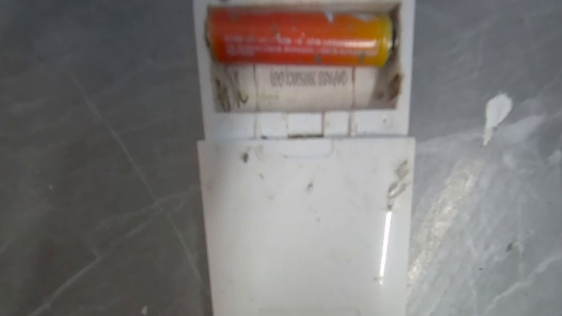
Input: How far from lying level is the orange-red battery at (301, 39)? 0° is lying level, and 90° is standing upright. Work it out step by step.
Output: Ends: right (394, 42); left (206, 36)
Axis, left to right (right, down, forward): (1.00, 0.00, -0.08)
Up: (-0.12, -0.06, -0.99)
Result: 2°
